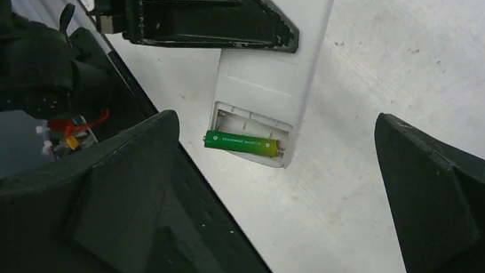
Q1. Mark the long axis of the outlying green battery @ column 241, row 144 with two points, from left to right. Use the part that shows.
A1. column 203, row 138 and column 279, row 149

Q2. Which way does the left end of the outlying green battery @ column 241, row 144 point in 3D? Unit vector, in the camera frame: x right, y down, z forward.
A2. (-0.98, -0.15, 0.14)

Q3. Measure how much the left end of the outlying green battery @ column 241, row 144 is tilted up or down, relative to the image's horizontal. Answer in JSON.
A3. {"direction": "up", "degrees": 9}

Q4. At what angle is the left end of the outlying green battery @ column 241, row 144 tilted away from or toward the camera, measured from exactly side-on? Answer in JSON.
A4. {"direction": "away", "degrees": 8}

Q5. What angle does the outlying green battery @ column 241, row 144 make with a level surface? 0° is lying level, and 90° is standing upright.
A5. 14 deg

